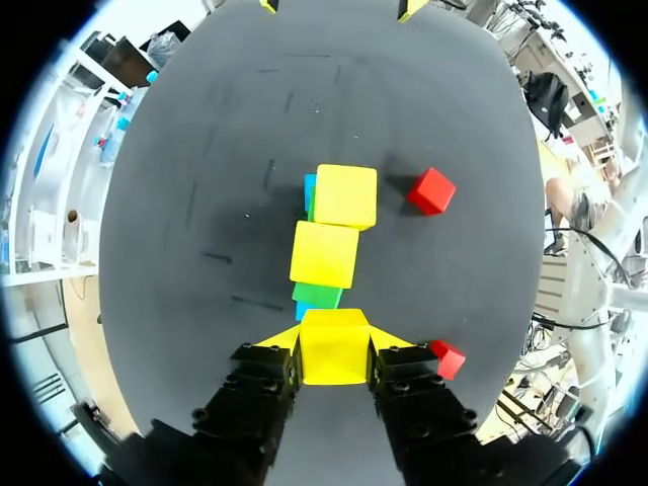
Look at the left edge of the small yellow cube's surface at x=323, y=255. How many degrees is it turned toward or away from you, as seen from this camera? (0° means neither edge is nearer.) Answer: away from me by 1 deg
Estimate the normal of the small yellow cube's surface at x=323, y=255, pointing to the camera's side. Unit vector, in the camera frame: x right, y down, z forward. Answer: (-0.02, -0.01, -1.00)
